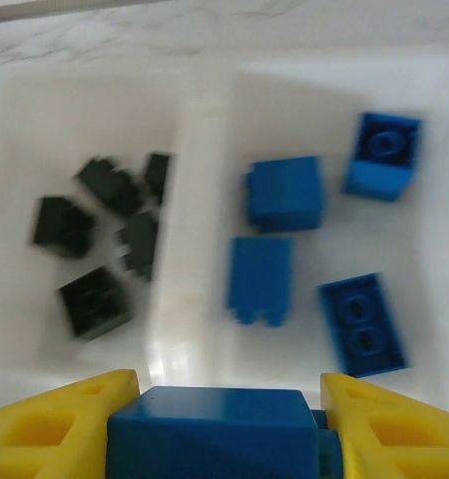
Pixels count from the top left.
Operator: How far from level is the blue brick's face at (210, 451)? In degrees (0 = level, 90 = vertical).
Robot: 15°
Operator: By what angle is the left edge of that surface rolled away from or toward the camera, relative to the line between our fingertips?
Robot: away by 4°
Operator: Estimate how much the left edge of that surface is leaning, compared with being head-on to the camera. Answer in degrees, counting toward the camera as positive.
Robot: -7
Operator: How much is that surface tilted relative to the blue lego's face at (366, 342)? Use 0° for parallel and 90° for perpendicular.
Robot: 15°
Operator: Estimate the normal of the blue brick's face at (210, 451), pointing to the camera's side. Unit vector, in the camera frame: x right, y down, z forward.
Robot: (-0.07, -0.09, -0.99)
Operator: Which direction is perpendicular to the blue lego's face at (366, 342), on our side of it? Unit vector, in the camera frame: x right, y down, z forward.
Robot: (-0.23, -0.29, -0.93)
